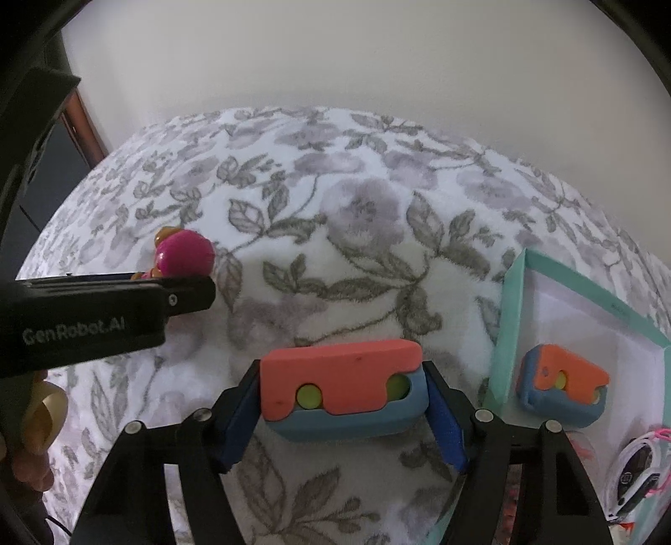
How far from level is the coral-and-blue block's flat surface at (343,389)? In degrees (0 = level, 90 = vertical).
8°
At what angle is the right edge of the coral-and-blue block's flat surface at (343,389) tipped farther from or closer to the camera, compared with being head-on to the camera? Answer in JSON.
{"direction": "closer", "degrees": 1}
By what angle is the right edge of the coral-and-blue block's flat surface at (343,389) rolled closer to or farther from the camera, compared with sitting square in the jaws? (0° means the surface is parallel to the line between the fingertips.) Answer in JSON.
{"direction": "closer", "degrees": 2}
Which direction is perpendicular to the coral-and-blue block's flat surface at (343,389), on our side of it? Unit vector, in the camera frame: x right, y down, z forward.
x=-0.04, y=-0.43, z=-0.90
